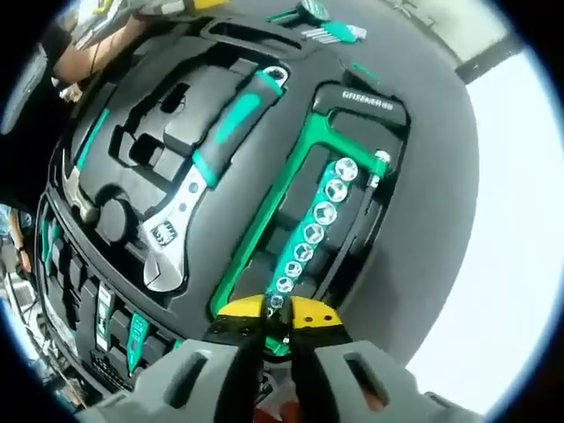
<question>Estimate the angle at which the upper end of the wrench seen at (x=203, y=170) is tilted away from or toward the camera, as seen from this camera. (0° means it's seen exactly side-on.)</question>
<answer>3 degrees away</answer>
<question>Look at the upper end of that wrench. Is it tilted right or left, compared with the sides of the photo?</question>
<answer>Right</answer>
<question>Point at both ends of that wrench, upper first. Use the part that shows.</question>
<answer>(x=283, y=68) and (x=147, y=288)</answer>
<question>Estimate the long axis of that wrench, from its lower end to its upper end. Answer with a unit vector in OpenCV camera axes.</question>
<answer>[0.51, -0.86, 0.07]</answer>
